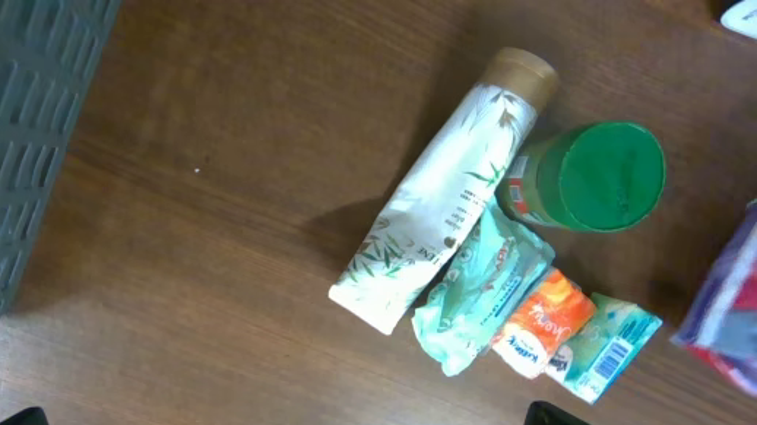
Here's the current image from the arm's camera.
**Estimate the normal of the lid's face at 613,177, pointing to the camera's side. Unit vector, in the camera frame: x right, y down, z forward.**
(0.21, 0.04, -0.98)

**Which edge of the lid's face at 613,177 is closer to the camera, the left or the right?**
Left.

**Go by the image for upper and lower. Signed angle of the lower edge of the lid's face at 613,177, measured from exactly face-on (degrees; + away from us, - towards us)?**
0

